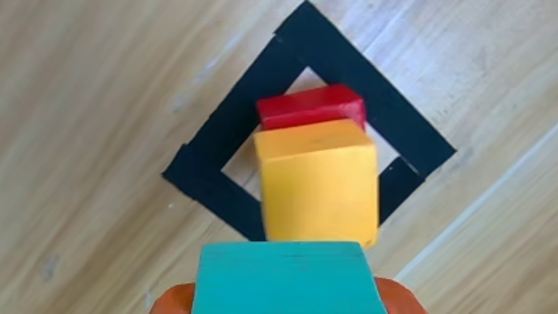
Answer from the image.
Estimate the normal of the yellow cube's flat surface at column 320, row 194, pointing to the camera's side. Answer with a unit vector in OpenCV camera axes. [0.05, 0.25, -0.97]
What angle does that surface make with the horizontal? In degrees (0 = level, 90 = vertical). 3°
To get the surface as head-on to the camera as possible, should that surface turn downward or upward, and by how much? turn it 18° up
